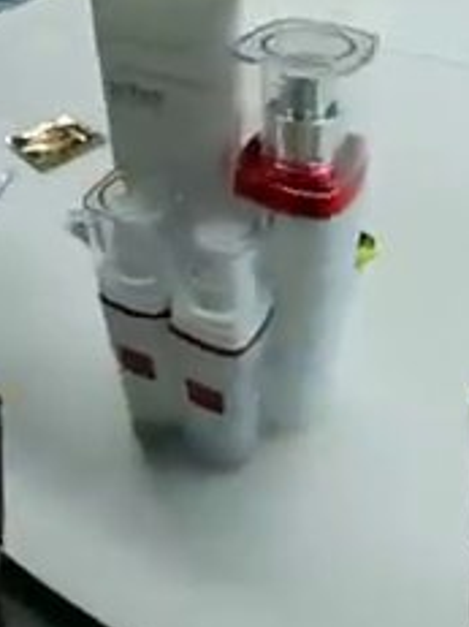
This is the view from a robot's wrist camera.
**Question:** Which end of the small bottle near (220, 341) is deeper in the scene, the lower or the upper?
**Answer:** Lower.

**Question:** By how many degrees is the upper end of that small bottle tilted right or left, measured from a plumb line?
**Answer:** 0°.

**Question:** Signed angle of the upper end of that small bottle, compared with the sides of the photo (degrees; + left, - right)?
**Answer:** 3

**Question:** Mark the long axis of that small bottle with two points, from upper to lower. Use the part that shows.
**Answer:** (214, 215) and (226, 465)

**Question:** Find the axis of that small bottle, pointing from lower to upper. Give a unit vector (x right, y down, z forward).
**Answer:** x=-0.02, y=-0.74, z=-0.67

